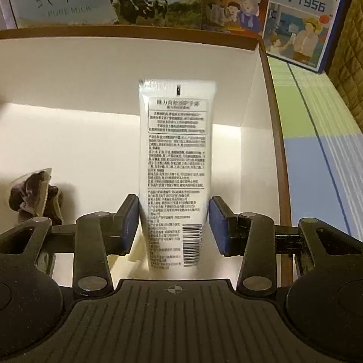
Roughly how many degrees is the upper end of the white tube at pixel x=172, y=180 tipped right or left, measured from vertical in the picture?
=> 0 degrees
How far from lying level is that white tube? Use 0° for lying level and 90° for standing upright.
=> 34 degrees
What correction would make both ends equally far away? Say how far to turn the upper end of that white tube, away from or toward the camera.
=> turn it 1 degree away from the camera
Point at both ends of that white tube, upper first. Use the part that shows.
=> x=172, y=80 and x=173, y=279
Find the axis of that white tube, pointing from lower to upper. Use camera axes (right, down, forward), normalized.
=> [-0.01, -1.00, -0.02]
